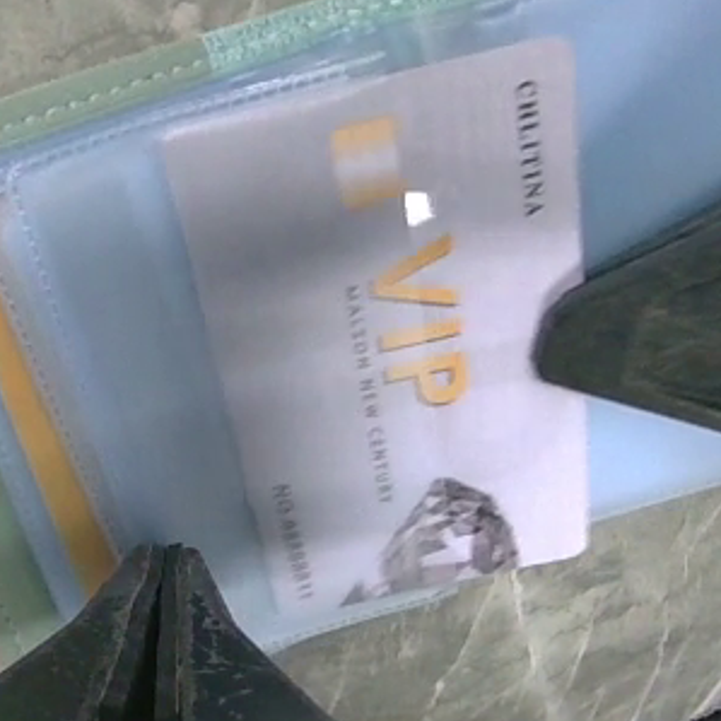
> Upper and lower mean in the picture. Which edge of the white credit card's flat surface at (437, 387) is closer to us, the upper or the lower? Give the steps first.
Normal (right, down, forward): [0.38, 0.35, -0.86]
Result: the upper edge
